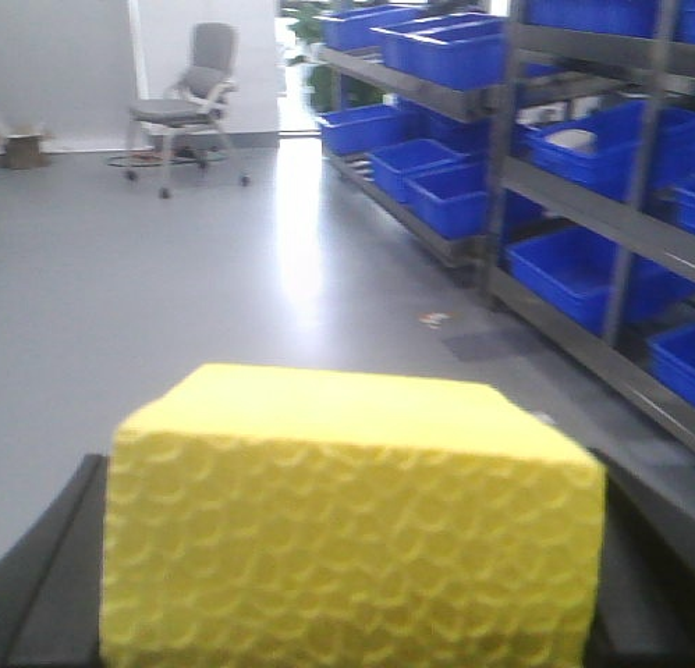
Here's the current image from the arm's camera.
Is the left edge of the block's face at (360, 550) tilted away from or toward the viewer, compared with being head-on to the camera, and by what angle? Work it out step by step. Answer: Normal (right, down, forward): x=0.09, y=0.19, z=-0.98
Result: 7° toward the viewer
